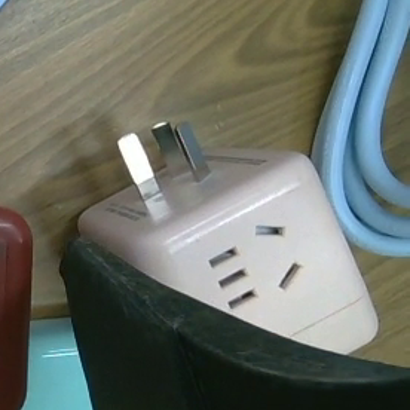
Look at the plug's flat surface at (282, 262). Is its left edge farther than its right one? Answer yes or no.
No
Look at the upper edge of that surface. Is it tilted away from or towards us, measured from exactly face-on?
Towards
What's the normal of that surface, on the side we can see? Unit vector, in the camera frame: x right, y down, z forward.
[0.45, 0.10, -0.88]
